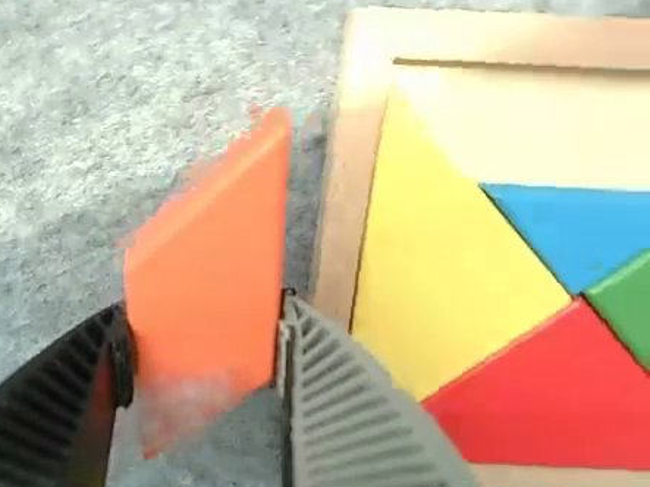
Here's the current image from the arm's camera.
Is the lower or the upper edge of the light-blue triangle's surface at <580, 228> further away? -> the lower edge
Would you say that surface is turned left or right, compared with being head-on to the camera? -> right
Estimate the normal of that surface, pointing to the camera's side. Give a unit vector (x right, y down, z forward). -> (0.16, 0.37, -0.92)
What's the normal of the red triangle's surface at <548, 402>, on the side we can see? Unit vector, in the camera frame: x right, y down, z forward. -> (0.16, 0.40, -0.90)
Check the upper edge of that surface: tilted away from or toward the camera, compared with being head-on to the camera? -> toward
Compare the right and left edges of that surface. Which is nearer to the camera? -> the left edge
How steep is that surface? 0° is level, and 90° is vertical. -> 2°
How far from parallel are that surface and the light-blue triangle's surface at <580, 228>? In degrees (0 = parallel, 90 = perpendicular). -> 2°
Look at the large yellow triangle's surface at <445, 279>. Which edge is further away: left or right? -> the right edge
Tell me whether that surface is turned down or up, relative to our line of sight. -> down
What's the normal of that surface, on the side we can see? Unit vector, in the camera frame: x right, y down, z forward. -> (0.16, 0.38, -0.91)
